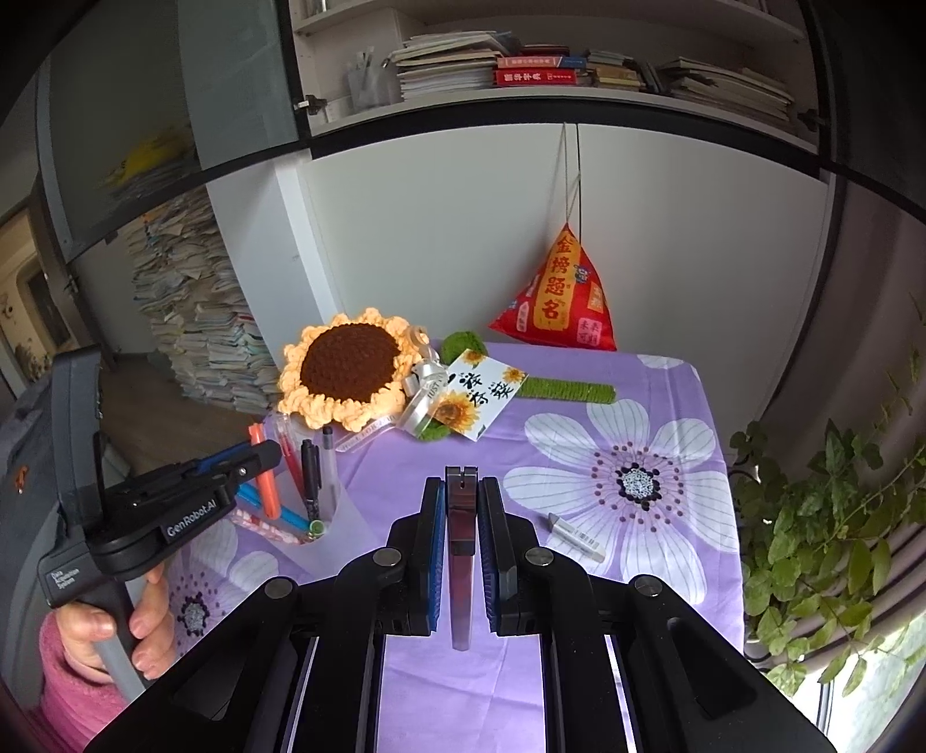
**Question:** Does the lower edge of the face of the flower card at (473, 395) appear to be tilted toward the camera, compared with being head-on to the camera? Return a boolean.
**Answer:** True

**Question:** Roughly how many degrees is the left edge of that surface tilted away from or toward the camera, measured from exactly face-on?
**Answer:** Away by 4 degrees.

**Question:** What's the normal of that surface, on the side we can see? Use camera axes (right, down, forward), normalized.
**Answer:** x=-0.08, y=-0.68, z=-0.73

